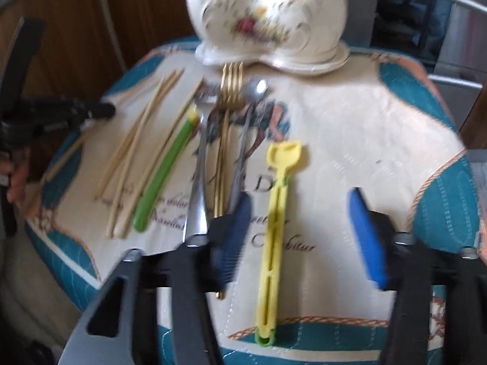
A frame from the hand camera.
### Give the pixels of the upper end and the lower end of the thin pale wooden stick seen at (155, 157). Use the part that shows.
(203, 81) and (118, 238)

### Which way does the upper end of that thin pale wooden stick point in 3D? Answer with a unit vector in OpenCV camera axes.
(0.22, -0.83, 0.52)

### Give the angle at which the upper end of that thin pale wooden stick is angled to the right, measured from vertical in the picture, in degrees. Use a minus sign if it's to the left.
28

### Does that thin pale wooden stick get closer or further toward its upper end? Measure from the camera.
further

